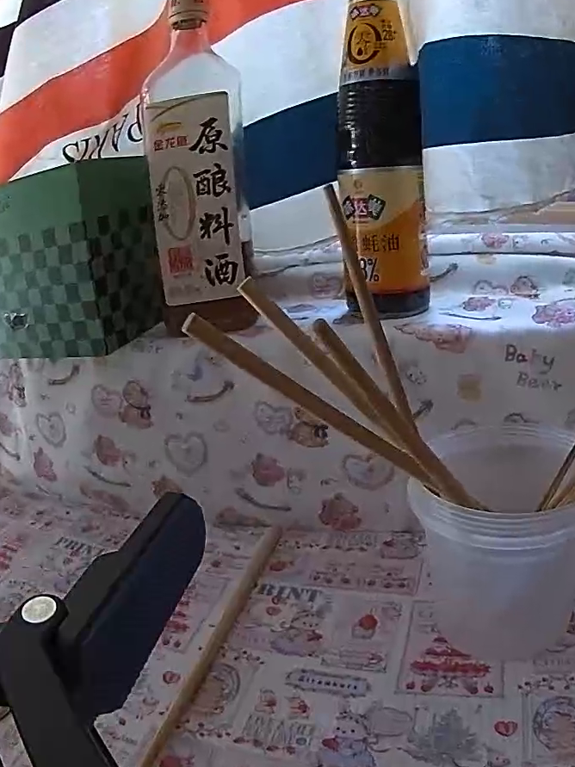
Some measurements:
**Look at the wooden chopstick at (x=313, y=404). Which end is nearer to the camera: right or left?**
Left.

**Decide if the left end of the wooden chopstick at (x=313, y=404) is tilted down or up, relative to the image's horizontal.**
Up.

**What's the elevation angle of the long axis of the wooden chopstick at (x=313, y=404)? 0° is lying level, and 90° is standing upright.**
43 deg.

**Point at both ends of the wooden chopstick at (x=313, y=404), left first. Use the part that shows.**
(x=186, y=319) and (x=443, y=484)

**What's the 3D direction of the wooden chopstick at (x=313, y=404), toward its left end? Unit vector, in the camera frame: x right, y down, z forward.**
[-0.77, -0.50, -0.40]

